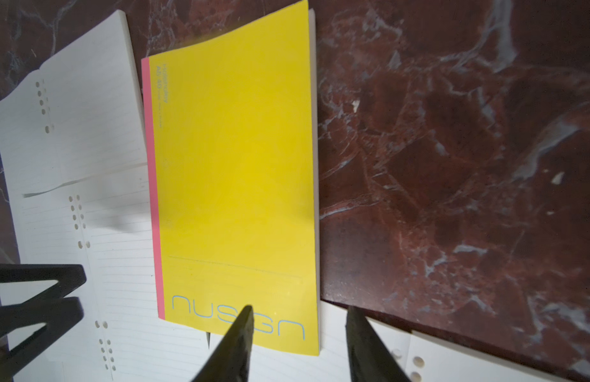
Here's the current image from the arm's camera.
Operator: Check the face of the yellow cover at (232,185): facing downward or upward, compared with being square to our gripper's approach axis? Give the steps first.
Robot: Normal (right, down, forward): x=-0.36, y=0.08, z=-0.93
Fingers: x=0.03, y=-0.44, z=0.90
Result: upward
